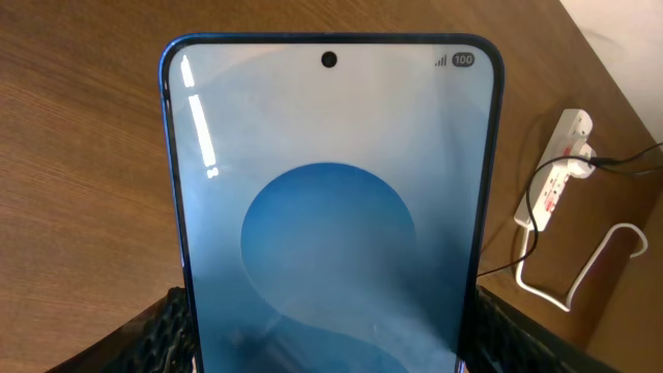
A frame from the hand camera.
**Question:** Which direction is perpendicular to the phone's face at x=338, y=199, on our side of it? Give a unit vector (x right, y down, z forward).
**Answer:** [0.00, 0.26, -0.97]

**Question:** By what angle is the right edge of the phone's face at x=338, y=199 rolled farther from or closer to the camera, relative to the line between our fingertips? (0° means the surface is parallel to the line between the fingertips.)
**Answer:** 0 deg

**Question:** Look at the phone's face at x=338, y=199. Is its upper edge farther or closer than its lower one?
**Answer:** Closer

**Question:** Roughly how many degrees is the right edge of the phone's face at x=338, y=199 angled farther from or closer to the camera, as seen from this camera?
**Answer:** 1 deg farther

